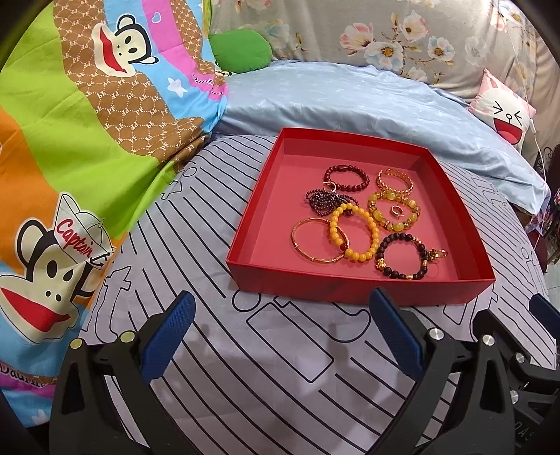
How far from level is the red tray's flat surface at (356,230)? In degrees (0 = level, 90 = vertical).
1°
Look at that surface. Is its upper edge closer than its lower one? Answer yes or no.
no
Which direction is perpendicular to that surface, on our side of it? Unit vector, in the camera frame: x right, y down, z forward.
x=-0.04, y=-0.66, z=-0.75
